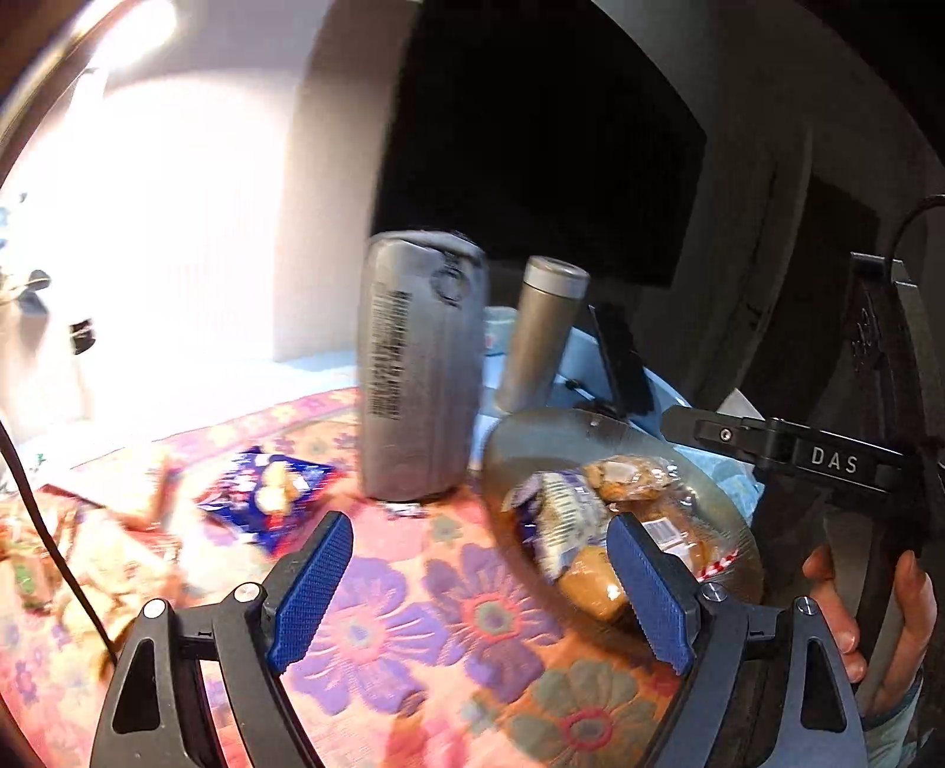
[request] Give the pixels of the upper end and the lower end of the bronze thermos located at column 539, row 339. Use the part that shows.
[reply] column 561, row 261 and column 516, row 418
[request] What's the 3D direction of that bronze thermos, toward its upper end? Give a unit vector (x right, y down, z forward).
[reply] [0.18, -0.86, -0.48]
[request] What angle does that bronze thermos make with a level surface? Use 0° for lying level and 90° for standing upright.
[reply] 89 degrees
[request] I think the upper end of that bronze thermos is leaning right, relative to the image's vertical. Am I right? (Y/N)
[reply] Y
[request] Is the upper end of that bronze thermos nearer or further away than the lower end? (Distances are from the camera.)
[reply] Nearer
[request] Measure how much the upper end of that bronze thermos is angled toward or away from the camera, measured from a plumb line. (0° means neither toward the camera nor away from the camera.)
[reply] Away by 1 degree
